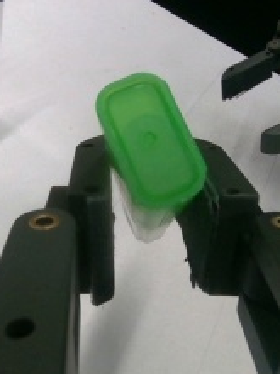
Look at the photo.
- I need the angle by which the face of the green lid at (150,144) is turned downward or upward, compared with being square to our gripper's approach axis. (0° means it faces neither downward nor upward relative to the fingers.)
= 21 deg upward
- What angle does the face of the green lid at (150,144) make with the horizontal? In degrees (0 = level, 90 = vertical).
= 40 deg
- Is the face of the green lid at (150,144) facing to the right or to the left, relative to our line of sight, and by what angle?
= 4 deg to the right
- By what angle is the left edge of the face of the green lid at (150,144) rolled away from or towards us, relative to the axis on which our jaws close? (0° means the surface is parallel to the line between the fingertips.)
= 1 deg away from us
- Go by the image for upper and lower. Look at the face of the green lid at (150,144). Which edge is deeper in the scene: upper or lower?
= the upper edge
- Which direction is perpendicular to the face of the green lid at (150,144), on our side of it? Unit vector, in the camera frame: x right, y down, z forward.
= x=0.04, y=-0.11, z=-0.99
